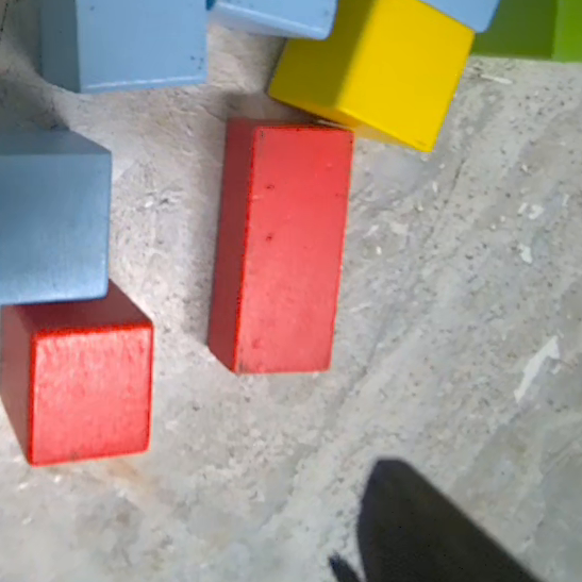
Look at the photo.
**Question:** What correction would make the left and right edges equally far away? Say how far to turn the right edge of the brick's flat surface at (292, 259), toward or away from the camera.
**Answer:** turn it 33 degrees toward the camera

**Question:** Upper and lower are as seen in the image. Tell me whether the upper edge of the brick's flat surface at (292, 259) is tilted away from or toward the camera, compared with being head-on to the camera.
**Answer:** toward

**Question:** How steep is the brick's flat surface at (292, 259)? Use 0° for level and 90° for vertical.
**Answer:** 2 degrees

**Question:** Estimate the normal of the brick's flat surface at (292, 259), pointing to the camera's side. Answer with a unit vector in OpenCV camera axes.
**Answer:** x=0.51, y=0.33, z=-0.79

